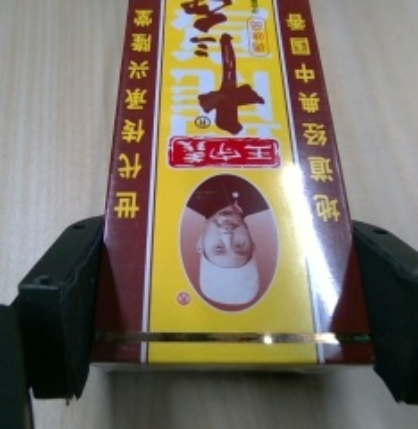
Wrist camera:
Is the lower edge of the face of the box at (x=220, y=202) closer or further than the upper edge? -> Closer
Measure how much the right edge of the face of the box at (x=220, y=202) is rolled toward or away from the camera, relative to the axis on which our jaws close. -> 0 deg
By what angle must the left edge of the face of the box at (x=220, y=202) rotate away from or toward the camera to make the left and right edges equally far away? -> Turn it 6 deg away from the camera
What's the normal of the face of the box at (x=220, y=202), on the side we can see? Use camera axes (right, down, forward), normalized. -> (0.06, -0.42, -0.91)
